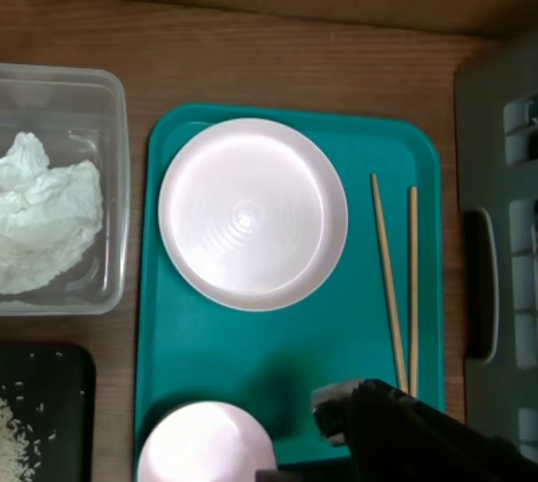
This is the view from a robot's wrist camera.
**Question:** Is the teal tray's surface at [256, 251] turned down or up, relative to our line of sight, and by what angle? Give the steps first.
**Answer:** Normal (right, down, forward): x=0.37, y=-0.08, z=-0.92
Result: Up by 4°

